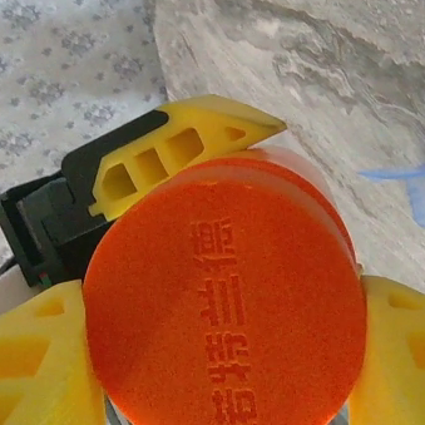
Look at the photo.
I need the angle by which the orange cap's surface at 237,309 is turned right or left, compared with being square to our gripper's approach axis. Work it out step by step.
Normal (right, down, forward): (-0.13, 0.21, -0.97)
Fingers: (0.01, -0.58, 0.82)
Result: 7 degrees left
